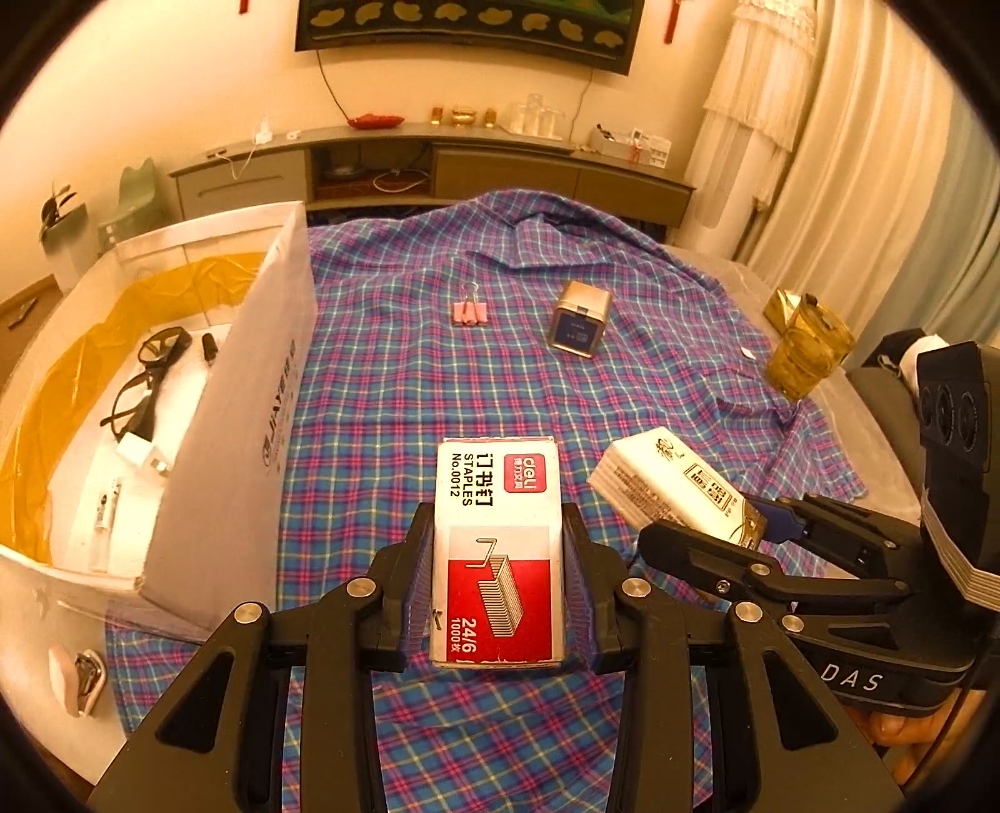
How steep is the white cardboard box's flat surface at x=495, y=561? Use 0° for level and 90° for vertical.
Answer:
15 degrees
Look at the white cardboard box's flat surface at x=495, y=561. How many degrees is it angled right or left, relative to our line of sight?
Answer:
1 degree right
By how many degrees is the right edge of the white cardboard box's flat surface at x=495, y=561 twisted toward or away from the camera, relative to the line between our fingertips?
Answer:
0 degrees
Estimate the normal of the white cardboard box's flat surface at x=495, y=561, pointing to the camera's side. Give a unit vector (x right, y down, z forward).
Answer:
(0.03, -0.46, -0.89)
